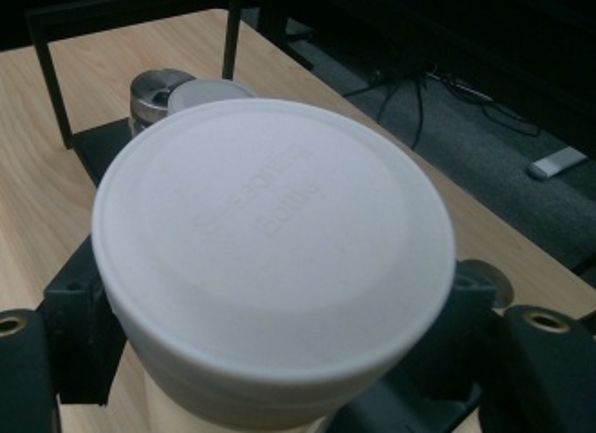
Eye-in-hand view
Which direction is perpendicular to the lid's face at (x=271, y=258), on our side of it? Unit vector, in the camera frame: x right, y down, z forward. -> (0.18, -0.59, -0.79)
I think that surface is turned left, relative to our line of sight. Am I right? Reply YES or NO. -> NO
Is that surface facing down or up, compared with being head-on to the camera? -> Up.
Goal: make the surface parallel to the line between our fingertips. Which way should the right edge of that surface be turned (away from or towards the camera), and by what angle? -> 0°.
